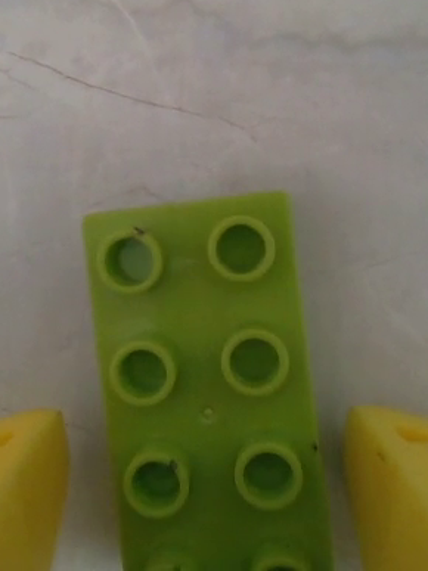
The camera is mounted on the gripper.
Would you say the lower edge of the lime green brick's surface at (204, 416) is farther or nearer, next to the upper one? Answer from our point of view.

Farther.

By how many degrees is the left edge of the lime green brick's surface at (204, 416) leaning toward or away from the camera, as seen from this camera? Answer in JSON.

{"direction": "away", "degrees": 8}

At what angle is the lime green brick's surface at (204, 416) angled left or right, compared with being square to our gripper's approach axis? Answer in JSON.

{"direction": "left", "degrees": 9}

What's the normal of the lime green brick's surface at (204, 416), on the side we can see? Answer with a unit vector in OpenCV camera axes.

x=-0.11, y=0.12, z=-0.99

